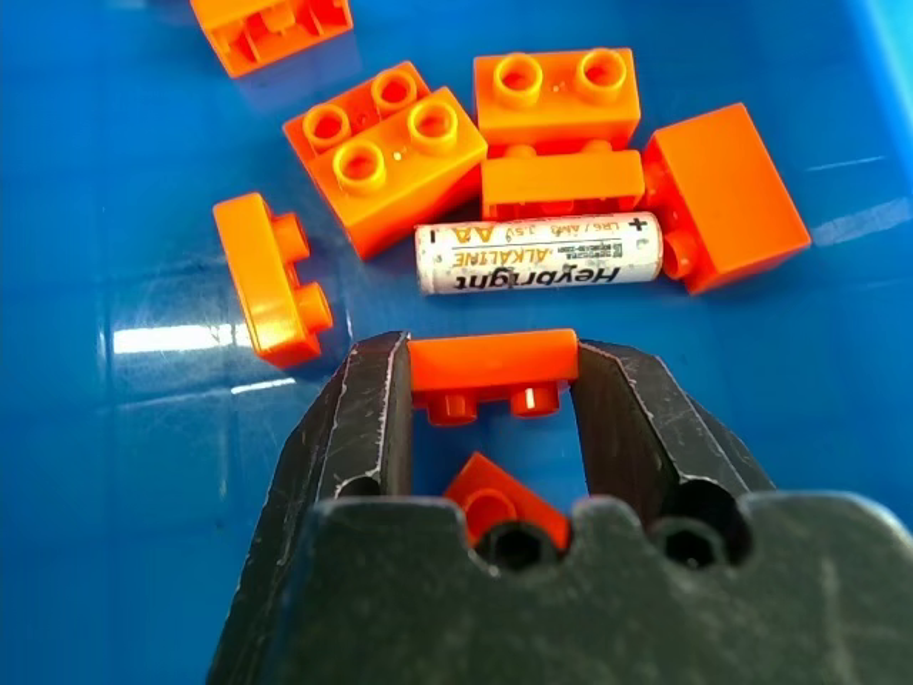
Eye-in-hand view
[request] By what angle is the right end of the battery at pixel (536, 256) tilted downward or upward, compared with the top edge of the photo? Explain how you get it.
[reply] Ends: right (662, 248); left (416, 264)
Result: up by 4 degrees
